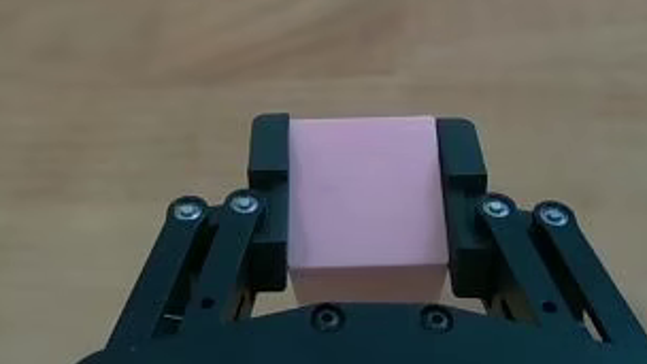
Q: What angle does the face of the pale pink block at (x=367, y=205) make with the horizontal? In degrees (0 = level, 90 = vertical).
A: 20 degrees
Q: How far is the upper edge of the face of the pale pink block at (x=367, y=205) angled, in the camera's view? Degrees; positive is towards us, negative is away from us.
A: -31
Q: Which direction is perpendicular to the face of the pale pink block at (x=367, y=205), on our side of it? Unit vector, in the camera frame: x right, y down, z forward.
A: [-0.03, -0.54, -0.84]
